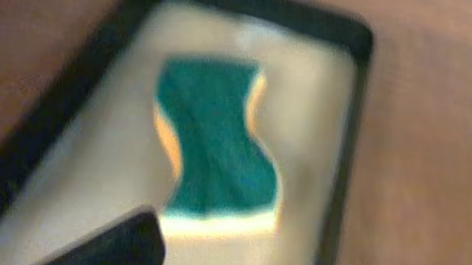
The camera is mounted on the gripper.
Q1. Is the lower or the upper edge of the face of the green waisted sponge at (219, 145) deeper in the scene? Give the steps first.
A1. Normal (right, down, forward): [0.01, -0.51, -0.86]
Result: Upper

